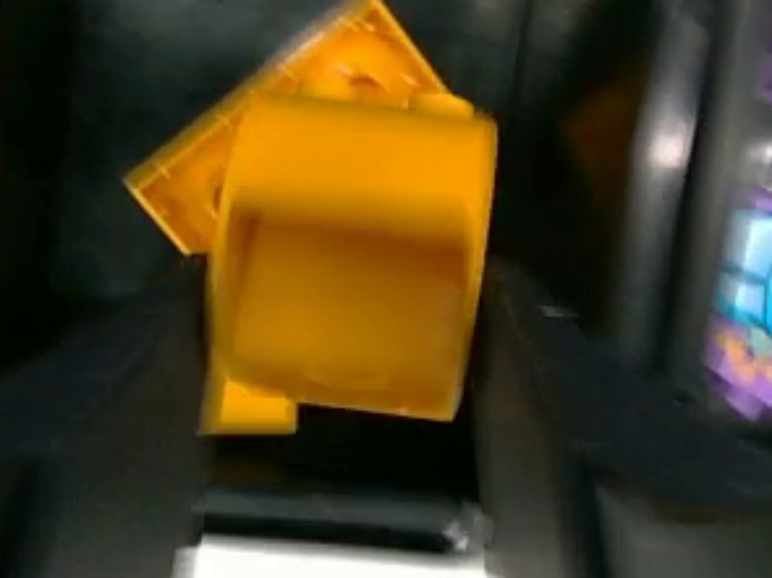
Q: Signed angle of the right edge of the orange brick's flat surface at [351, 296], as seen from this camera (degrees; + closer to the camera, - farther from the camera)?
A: 5
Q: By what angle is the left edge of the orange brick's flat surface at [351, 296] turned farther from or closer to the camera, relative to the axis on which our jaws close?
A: farther from the camera by 3°
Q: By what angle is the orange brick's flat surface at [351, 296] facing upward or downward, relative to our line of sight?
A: downward by 8°
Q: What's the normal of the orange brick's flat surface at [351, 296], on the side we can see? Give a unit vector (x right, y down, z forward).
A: [-0.06, 0.13, -0.99]
